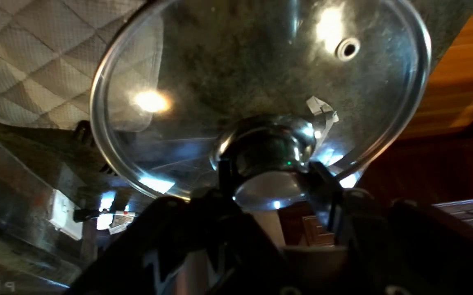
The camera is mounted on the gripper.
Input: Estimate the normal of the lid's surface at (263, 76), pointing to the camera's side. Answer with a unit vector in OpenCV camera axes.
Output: x=0.12, y=0.72, z=-0.68
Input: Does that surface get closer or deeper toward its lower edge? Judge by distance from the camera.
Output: deeper
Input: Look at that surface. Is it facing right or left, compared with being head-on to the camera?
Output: right
